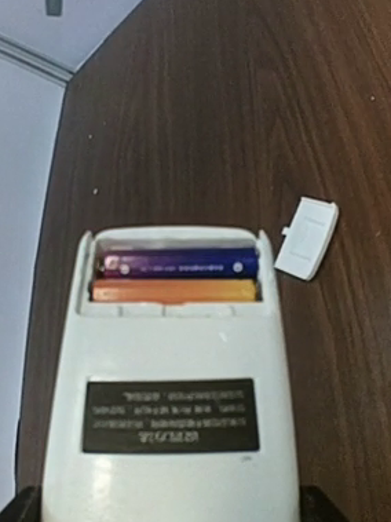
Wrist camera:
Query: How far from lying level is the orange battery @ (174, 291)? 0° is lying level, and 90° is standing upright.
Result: 50°.
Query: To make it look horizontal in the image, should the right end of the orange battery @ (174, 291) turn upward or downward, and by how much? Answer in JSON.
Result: {"turn": "none", "degrees": 0}
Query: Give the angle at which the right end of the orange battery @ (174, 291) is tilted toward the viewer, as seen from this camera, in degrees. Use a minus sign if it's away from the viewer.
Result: -1
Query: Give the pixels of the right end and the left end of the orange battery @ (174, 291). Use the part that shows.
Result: (255, 290) and (92, 291)
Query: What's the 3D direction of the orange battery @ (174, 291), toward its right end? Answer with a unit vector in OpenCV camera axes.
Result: (1.00, 0.00, 0.06)
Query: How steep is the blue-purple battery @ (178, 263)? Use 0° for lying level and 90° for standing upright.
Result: 48°.
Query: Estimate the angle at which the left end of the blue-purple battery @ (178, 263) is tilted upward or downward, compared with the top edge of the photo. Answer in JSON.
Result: {"direction": "down", "degrees": 1}
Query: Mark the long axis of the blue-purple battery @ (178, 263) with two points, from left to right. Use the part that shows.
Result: (98, 264) and (258, 263)
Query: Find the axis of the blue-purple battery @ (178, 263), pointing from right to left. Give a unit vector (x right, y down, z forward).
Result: (-1.00, 0.01, -0.02)
